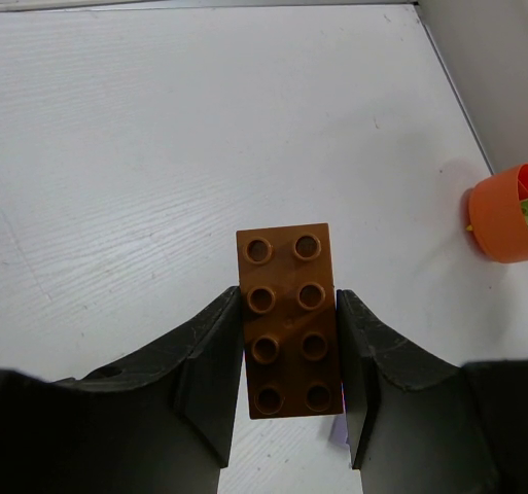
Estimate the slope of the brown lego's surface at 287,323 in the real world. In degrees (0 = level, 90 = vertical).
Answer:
43°
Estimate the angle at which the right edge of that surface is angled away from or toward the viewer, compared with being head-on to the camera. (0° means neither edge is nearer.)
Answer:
6° toward the viewer
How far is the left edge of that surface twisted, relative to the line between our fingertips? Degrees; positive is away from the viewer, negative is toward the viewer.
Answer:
3
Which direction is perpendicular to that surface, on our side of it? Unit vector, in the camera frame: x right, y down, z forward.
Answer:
[-0.16, -0.06, -0.99]
